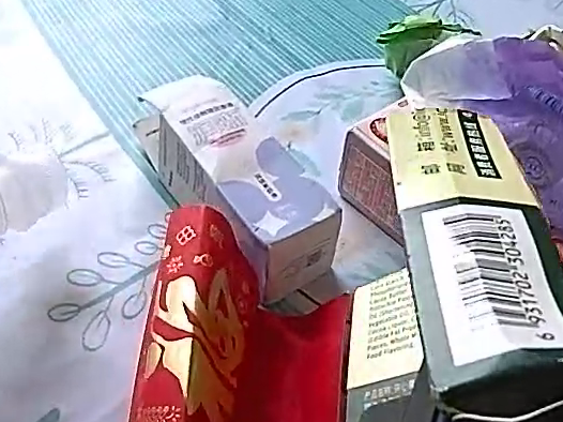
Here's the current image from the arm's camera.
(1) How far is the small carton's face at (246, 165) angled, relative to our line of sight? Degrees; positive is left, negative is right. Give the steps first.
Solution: Normal (right, down, forward): [0.09, -0.66, -0.74]
Result: -5
